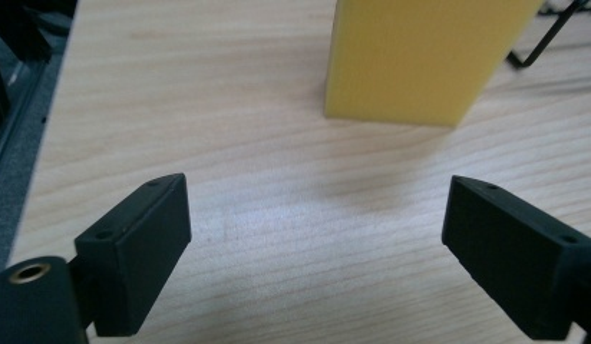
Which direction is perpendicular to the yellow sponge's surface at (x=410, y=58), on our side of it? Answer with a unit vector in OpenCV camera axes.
(-0.08, 0.81, -0.58)
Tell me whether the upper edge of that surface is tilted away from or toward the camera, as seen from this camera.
Toward the camera
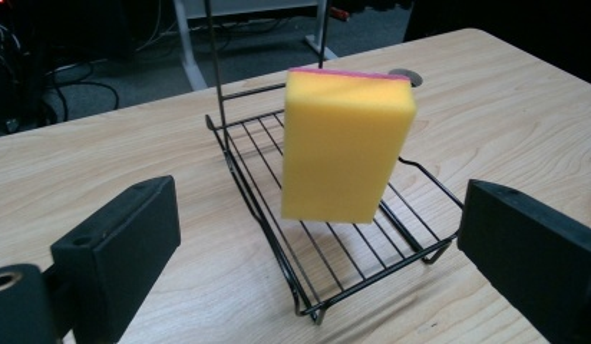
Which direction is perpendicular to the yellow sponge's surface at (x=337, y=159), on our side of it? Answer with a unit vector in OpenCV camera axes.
(-0.04, 0.73, -0.68)
